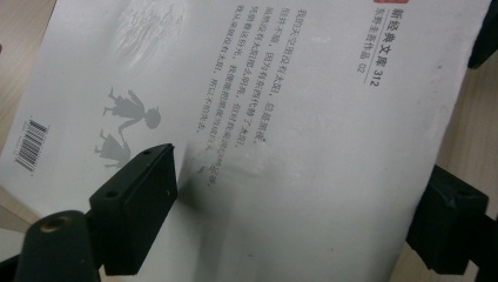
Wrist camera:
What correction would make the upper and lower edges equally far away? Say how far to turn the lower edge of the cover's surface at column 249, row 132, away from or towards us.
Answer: Turn it away from us by 9°
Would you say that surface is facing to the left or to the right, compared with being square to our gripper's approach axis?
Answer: To the left
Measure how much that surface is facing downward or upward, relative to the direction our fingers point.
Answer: Upward by 24°
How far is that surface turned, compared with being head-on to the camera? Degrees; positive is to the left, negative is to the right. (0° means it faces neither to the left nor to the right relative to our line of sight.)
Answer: 25
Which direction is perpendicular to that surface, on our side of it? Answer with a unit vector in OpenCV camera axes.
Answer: (-0.42, -0.11, -0.90)
